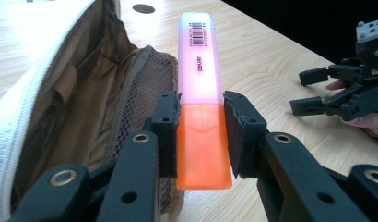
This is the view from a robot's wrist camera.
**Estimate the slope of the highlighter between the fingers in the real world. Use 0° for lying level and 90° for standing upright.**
14°.

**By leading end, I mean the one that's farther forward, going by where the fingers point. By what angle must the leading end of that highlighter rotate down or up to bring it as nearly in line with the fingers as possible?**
Turn it 45° down.

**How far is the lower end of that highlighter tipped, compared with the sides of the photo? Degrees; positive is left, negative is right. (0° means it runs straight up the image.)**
-4

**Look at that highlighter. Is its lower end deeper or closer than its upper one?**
Closer.

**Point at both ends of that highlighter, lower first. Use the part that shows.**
column 207, row 189 and column 194, row 12

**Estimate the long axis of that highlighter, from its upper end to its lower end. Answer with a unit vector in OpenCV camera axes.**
[0.03, 0.88, -0.47]

